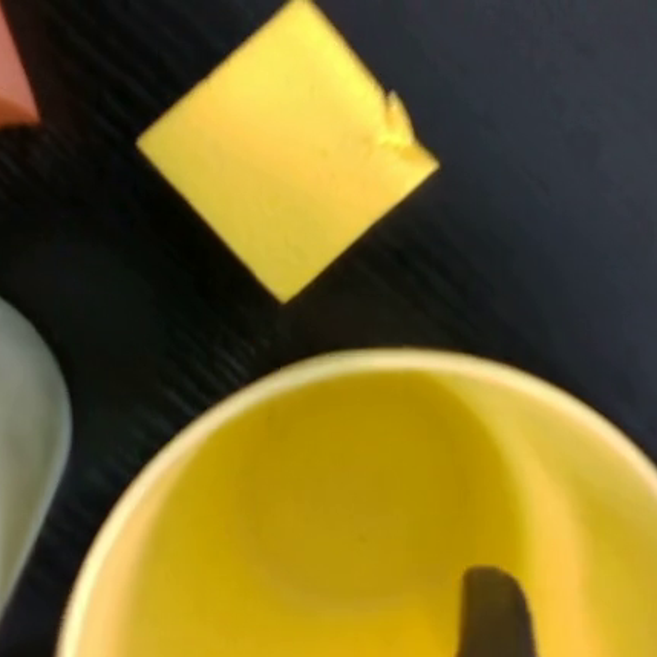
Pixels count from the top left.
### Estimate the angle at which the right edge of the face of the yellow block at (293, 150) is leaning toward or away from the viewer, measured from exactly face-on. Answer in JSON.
{"direction": "away", "degrees": 1}

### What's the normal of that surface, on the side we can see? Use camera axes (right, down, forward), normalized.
(0.06, 0.10, -0.99)

